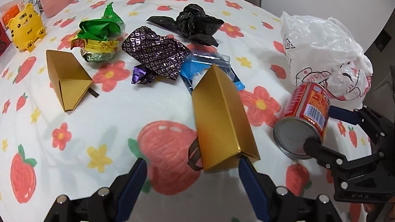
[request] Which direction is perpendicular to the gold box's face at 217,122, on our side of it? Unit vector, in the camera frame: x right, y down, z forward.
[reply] x=-0.83, y=-0.22, z=-0.52
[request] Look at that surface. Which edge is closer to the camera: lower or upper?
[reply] The lower edge.
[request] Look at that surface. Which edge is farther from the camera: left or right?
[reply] The left edge.
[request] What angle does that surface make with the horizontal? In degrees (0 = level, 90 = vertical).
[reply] 65°.
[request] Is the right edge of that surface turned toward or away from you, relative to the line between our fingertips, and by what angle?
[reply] 58° toward me.
